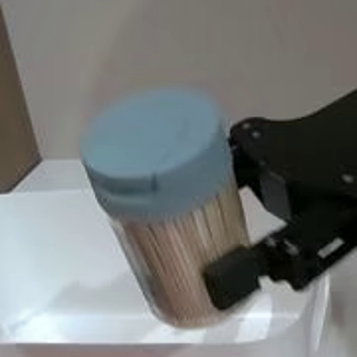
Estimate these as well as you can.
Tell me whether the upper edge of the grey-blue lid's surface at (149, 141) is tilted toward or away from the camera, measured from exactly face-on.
away from the camera
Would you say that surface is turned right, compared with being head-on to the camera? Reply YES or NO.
NO
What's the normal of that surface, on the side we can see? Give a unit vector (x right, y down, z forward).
[-0.25, -0.68, -0.69]
